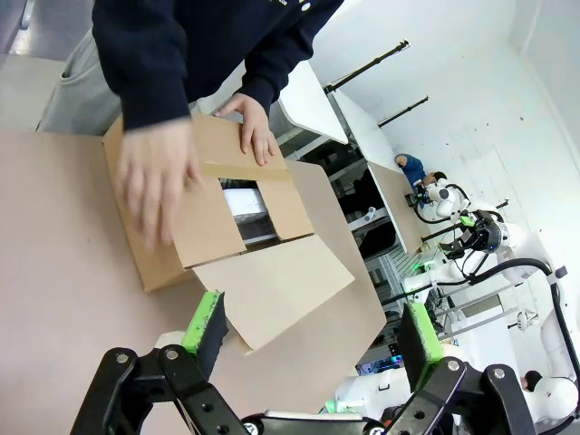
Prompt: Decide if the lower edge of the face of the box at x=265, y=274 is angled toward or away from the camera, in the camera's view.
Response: Toward the camera

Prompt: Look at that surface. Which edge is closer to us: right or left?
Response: The left edge

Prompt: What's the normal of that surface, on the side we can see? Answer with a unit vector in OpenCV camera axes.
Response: [0.62, -0.67, -0.41]

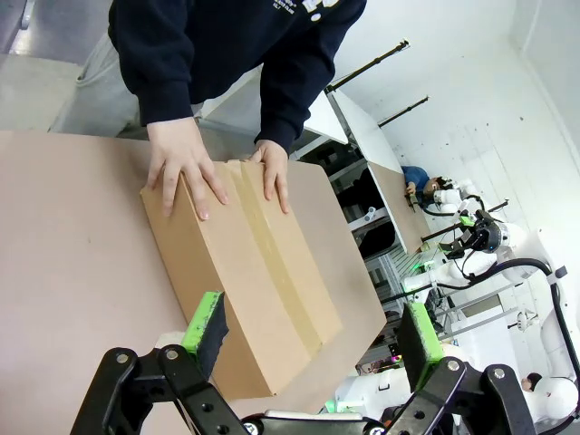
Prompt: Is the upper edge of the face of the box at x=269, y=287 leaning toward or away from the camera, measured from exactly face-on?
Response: Away from the camera

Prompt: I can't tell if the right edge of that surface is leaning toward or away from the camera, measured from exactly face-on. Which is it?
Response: Away from the camera

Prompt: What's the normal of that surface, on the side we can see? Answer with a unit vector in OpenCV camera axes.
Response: [0.77, -0.40, -0.51]

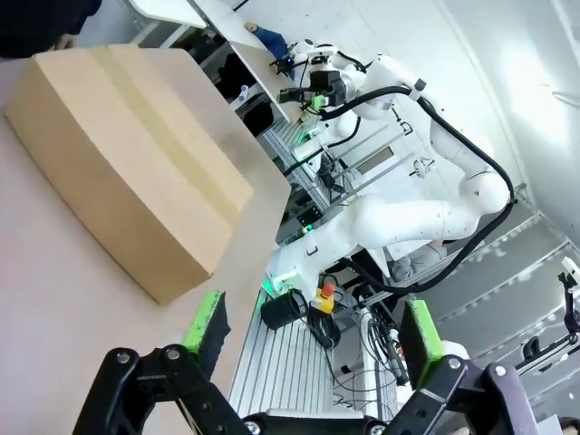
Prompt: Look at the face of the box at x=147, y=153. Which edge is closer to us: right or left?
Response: The left edge

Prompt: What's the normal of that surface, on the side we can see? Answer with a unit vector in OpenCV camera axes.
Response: [0.80, -0.48, -0.36]

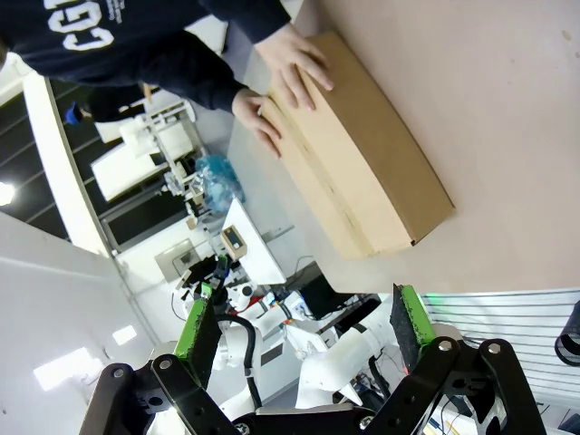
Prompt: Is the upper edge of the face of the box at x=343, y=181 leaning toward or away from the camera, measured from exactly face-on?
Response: Toward the camera

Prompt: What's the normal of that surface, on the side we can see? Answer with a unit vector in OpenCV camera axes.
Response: [-0.82, 0.47, -0.34]

